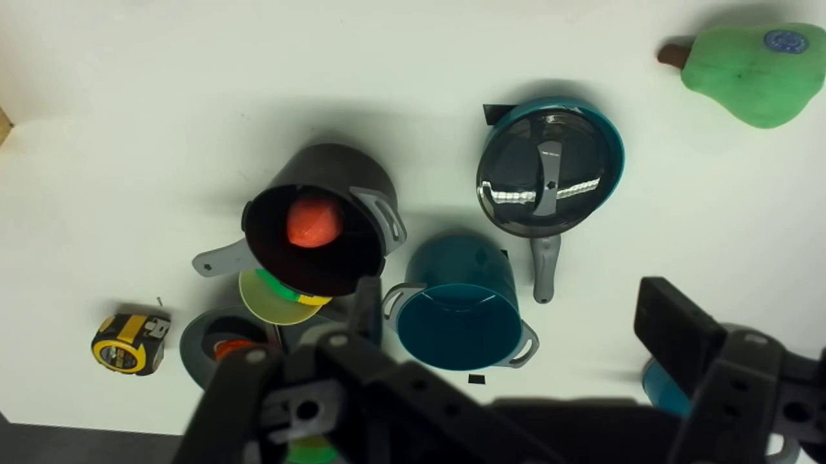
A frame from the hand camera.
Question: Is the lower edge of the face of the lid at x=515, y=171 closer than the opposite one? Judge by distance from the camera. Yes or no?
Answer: No

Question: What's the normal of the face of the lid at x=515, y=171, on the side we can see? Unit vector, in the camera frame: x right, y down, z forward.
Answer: (0.01, 0.50, -0.86)

